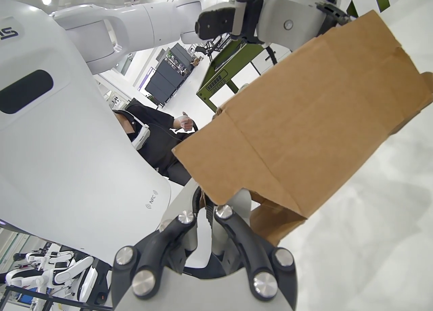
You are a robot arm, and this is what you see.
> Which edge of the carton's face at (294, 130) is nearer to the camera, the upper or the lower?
The lower edge.
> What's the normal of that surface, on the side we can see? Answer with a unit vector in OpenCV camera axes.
(0.05, -0.12, -0.99)
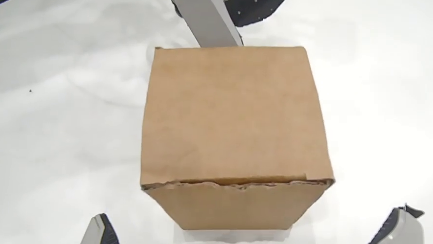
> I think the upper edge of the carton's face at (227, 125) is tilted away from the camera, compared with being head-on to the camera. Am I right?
Yes.
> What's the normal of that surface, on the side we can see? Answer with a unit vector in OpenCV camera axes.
(-0.08, -0.66, -0.75)
